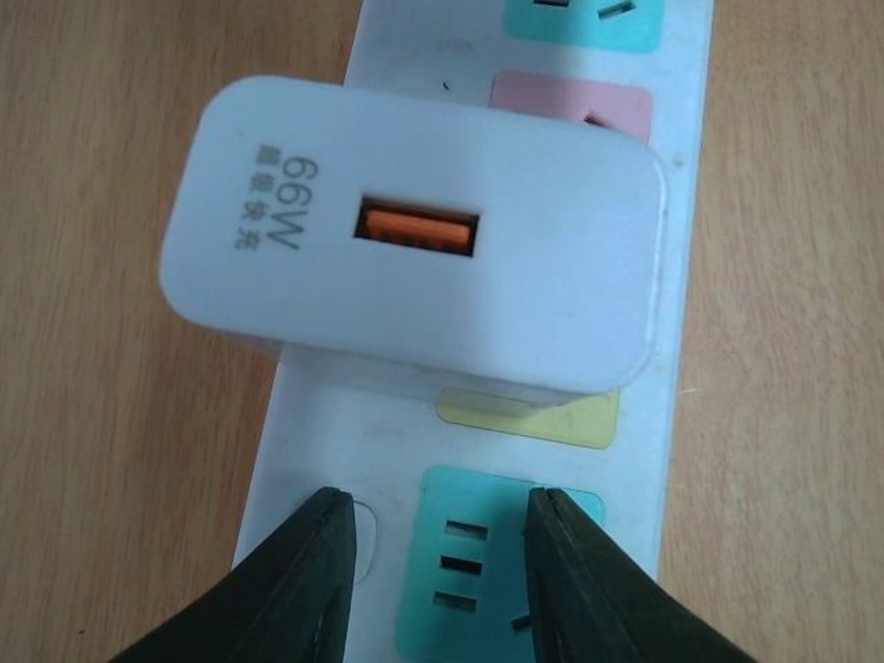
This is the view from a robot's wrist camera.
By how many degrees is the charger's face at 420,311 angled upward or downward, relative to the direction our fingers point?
37 degrees up
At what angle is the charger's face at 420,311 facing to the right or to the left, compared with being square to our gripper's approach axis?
0 degrees
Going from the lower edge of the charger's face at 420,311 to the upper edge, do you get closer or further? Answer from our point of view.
further
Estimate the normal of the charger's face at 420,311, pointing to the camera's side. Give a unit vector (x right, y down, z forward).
[0.00, -0.18, -0.98]
